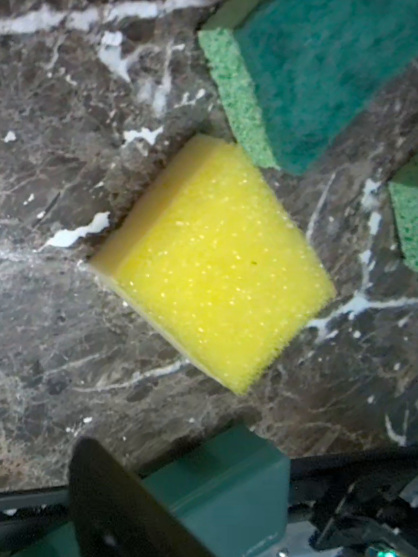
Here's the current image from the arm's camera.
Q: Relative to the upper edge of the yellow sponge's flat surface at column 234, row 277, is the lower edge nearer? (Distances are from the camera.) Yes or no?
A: no
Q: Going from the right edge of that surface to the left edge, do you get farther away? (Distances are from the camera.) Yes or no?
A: no
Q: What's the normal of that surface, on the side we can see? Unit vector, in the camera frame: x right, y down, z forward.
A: x=0.72, y=0.44, z=-0.54
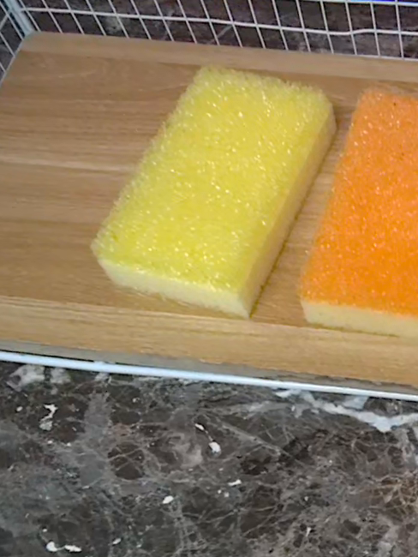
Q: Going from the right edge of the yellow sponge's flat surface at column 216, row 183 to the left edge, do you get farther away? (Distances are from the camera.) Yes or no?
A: yes
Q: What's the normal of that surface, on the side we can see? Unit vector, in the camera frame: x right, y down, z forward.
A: x=-0.35, y=-0.64, z=-0.69
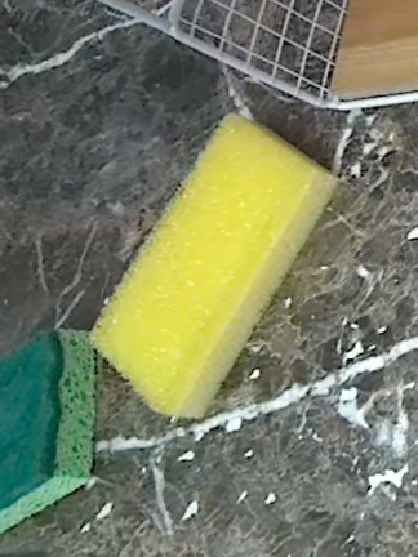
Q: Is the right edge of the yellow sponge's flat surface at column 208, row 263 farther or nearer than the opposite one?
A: nearer
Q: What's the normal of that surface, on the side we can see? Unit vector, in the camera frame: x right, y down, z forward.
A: x=-0.77, y=-0.22, z=-0.60
